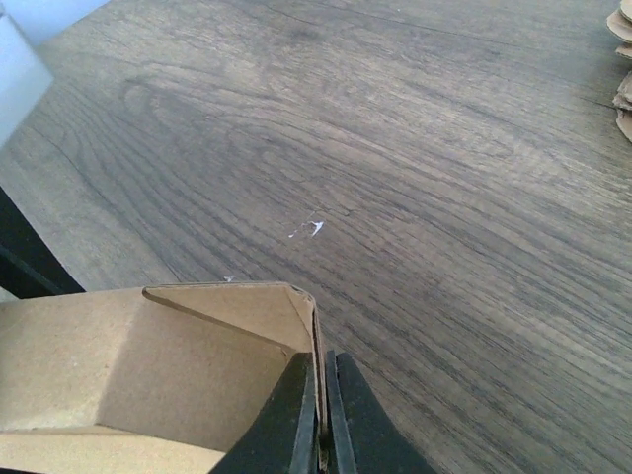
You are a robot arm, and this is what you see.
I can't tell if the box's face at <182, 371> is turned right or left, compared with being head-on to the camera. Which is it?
right
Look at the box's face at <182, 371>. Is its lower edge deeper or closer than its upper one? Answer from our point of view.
closer
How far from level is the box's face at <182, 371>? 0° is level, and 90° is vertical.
50°
